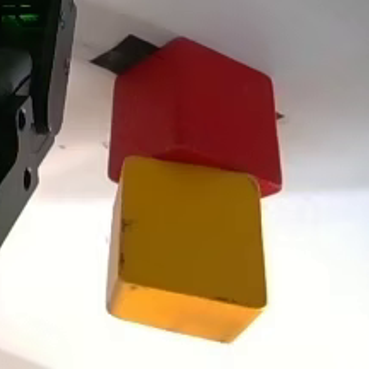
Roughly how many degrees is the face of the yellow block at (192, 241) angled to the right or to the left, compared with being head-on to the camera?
12 degrees right
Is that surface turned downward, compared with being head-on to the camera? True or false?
false
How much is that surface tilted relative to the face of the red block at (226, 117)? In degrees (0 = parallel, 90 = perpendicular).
27 degrees
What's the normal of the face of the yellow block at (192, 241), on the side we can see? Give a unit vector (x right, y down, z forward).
[0.18, -0.42, -0.89]
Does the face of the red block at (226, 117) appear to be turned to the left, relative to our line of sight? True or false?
false
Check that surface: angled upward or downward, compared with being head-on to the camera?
up
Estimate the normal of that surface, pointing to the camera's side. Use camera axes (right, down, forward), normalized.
[0.60, -0.33, -0.73]
